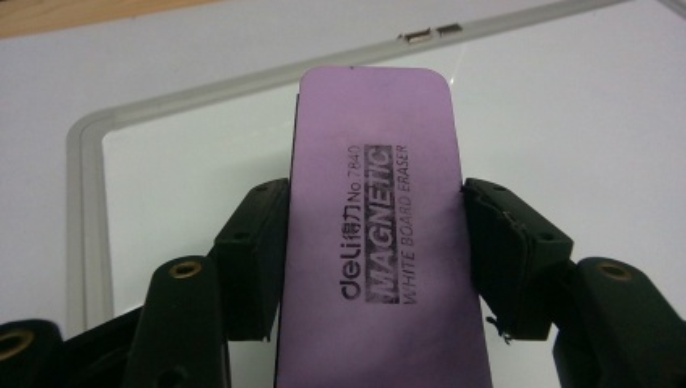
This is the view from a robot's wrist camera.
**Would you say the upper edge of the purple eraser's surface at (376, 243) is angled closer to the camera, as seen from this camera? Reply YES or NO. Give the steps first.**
Normal (right, down, forward): x=0.03, y=-0.41, z=-0.91
Result: NO

